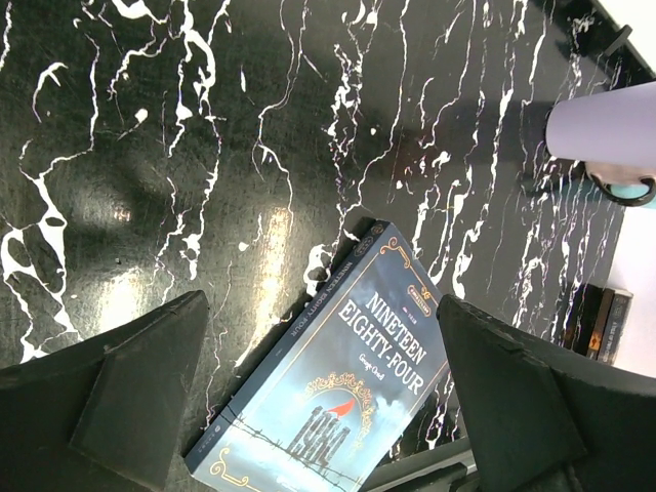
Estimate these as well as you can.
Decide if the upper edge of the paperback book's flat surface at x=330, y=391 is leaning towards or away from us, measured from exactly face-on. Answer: Towards
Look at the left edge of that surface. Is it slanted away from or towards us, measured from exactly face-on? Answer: Towards
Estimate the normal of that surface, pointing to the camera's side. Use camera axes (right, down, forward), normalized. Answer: x=0.56, y=0.16, z=-0.81
